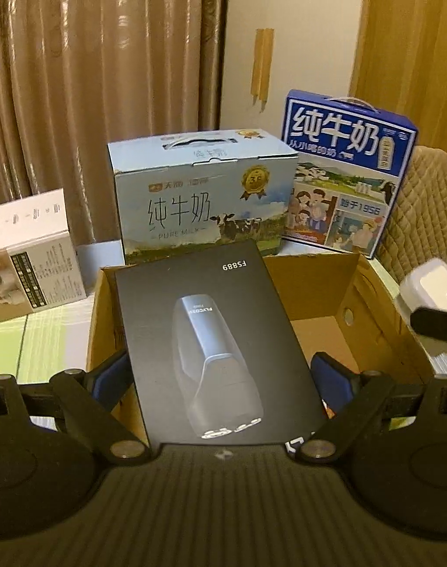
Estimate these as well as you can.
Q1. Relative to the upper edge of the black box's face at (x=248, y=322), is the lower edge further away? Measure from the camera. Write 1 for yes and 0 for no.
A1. 0

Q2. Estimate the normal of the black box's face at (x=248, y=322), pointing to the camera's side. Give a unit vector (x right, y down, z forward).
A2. (0.03, -0.49, -0.87)

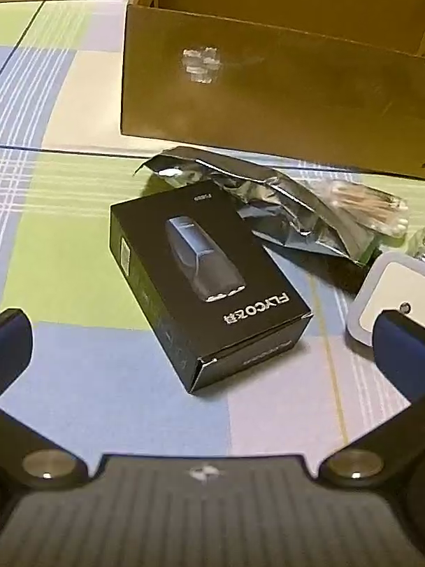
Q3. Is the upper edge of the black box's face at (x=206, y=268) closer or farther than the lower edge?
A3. farther

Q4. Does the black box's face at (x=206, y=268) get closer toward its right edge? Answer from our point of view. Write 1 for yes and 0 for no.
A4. 0

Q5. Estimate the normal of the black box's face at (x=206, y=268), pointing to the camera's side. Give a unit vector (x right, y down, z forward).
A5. (0.13, -0.59, -0.79)

